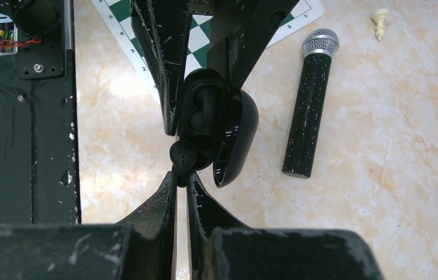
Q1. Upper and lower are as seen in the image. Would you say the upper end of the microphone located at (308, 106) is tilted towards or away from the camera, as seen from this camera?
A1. away

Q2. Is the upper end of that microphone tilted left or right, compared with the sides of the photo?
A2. right

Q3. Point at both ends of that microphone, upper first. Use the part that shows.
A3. (322, 28) and (295, 176)

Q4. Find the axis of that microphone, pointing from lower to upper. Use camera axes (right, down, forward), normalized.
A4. (0.23, -0.96, 0.18)

